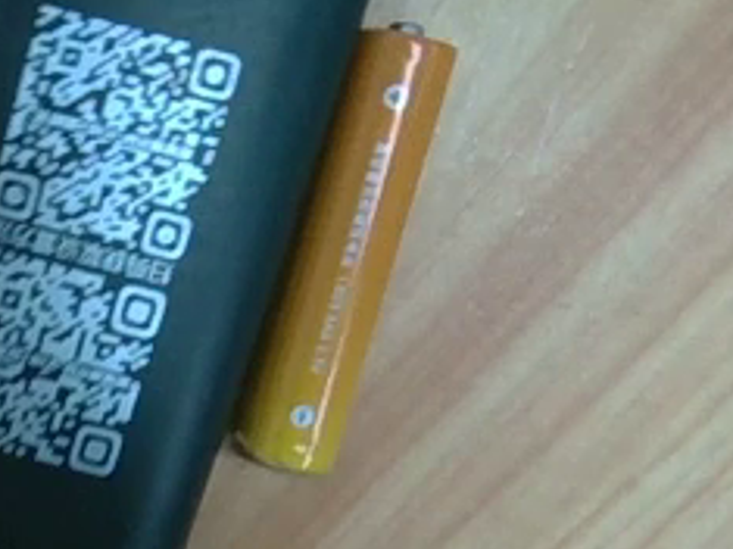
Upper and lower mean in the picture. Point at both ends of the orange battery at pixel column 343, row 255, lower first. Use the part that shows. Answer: column 279, row 466 and column 413, row 26
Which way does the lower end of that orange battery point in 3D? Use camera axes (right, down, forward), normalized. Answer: [-0.26, 0.96, 0.02]
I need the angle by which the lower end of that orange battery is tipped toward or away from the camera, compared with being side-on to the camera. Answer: 1 deg away
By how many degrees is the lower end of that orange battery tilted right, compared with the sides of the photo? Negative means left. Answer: -17
